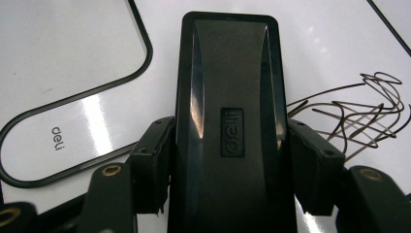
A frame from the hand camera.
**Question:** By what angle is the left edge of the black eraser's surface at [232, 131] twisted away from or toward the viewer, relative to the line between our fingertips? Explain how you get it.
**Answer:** Normal (right, down, forward): x=0.03, y=-0.28, z=-0.96
Line between the fingertips: x=1.00, y=0.01, z=0.01
Result: 1° toward the viewer

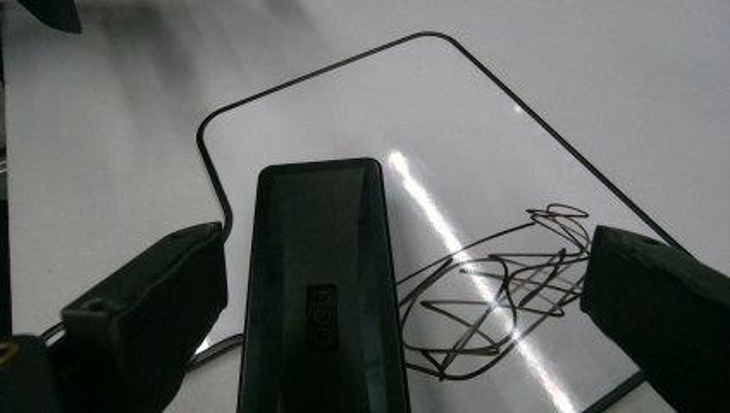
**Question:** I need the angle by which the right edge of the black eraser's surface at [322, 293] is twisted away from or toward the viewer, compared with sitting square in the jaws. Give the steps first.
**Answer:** Normal (right, down, forward): x=-0.04, y=-0.51, z=-0.86
Line between the fingertips: x=1.00, y=0.01, z=0.01
Result: 3° toward the viewer

